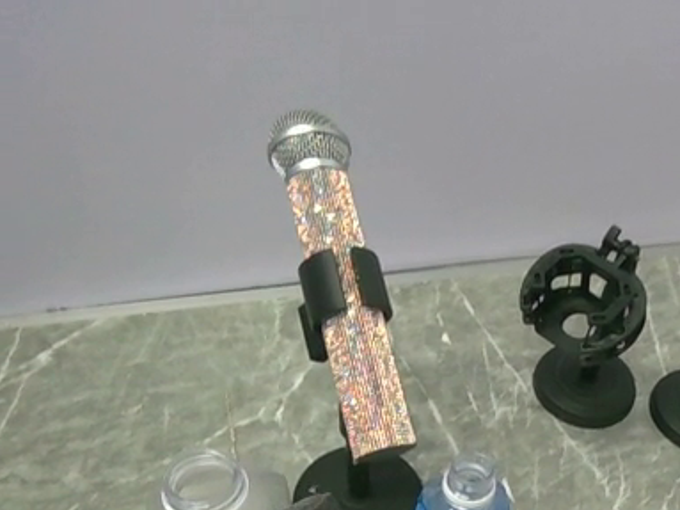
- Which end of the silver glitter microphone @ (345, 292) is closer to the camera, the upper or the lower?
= the lower end
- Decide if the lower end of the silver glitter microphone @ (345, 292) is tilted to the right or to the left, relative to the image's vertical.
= right
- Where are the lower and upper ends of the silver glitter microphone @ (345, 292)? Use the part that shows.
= (387, 454) and (298, 110)
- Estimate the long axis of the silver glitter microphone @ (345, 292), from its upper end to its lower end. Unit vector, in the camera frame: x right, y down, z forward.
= [0.20, 0.88, -0.44]
